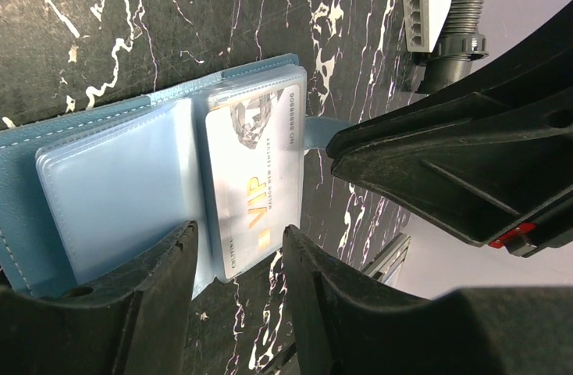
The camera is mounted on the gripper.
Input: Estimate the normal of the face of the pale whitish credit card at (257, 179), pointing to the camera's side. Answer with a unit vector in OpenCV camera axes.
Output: x=0.77, y=0.32, z=-0.55
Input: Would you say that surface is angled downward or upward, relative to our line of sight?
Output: downward
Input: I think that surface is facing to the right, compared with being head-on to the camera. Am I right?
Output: yes
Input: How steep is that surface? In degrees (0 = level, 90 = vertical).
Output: 7 deg
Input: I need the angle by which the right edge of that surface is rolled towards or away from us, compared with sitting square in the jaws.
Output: away from us by 44 deg
